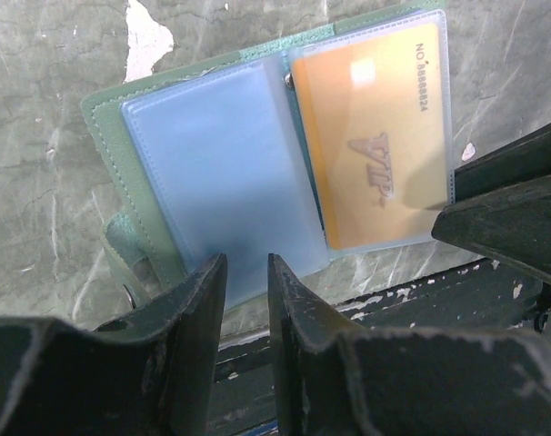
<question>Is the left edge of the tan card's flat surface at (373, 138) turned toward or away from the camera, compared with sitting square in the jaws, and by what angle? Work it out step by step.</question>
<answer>Normal (right, down, forward): [0.00, 0.38, -0.93]
Line between the fingertips: [1.00, 0.00, 0.02]
Result: 1° away from the camera</answer>
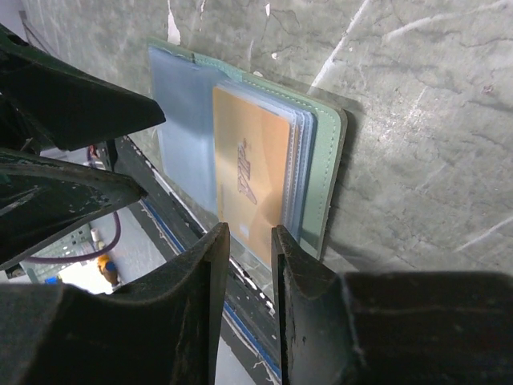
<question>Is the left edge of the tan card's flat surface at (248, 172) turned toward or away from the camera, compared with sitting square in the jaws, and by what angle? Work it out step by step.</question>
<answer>Normal (right, down, forward): [-0.77, 0.35, -0.53]
Line between the fingertips: [1.00, 0.01, -0.02]
Result: 49° away from the camera</answer>
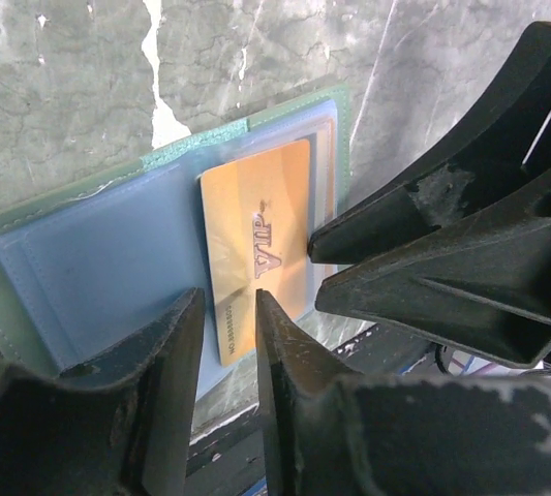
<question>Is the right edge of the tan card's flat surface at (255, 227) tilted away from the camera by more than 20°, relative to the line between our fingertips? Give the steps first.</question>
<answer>Normal (right, down, forward): [0.74, 0.20, -0.64]
Line between the fingertips: [1.00, 0.00, 0.05]
Result: Yes</answer>
